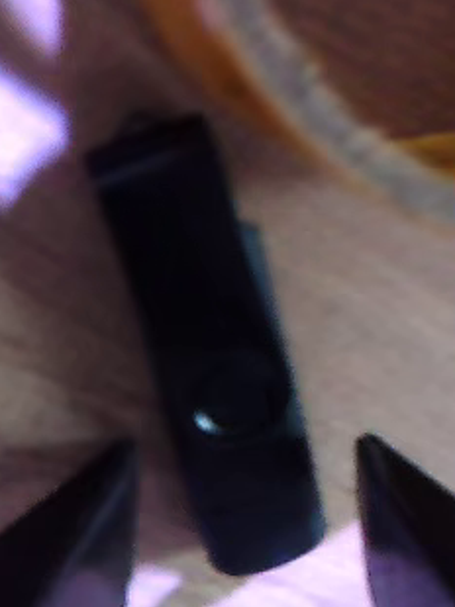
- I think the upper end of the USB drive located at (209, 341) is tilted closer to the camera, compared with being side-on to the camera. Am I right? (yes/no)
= yes
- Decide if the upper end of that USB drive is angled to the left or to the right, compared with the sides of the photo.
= left
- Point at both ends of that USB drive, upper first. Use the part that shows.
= (147, 121) and (273, 568)
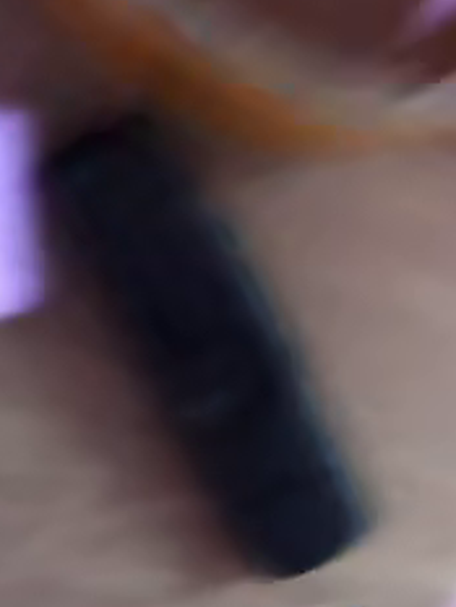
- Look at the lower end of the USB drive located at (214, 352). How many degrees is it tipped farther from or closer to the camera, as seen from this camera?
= farther by 4°
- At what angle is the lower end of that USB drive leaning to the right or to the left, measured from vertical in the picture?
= right by 27°
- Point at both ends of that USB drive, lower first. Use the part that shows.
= (321, 565) and (100, 125)
